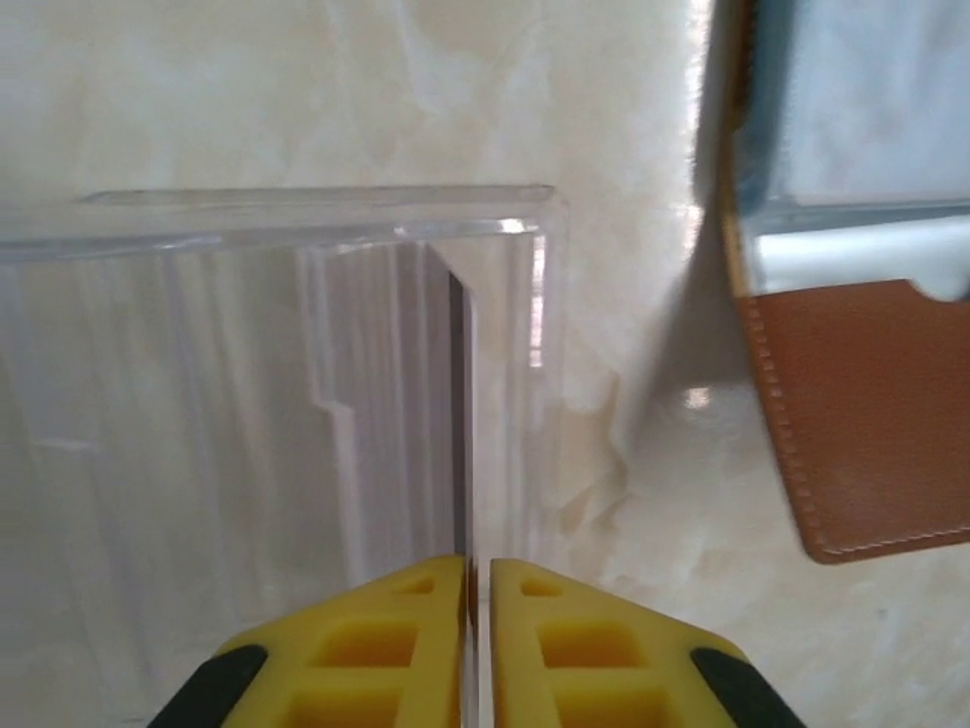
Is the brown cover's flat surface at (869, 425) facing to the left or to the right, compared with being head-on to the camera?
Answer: Right
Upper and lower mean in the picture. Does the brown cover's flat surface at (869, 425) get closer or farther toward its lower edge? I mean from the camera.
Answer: Closer
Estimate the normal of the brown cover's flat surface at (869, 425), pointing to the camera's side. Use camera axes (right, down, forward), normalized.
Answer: [0.07, -0.31, -0.95]
